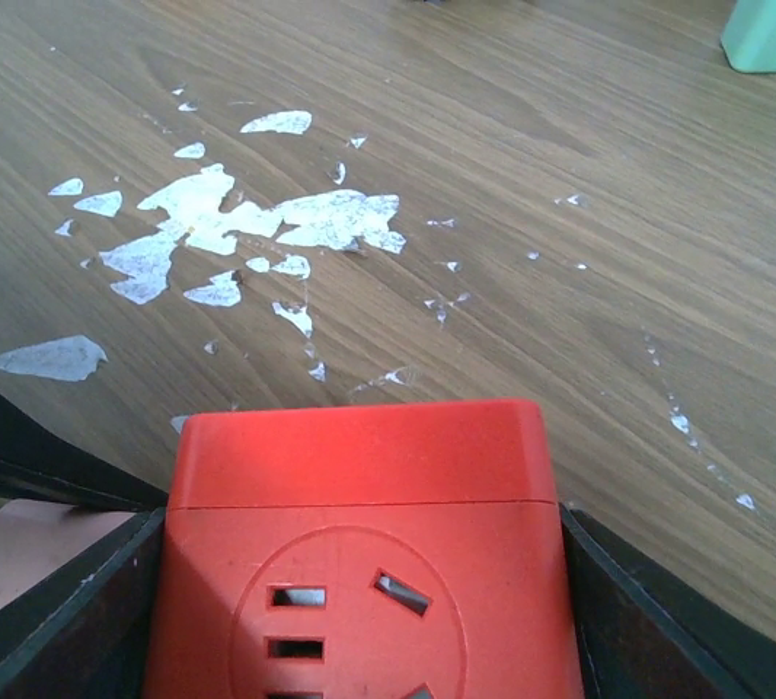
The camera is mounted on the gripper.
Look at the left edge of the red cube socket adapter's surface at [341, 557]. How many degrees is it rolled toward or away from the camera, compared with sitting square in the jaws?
8 deg away from the camera
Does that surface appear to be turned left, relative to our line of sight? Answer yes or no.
yes
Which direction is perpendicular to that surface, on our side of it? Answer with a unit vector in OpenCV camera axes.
x=-0.10, y=-0.43, z=-0.90
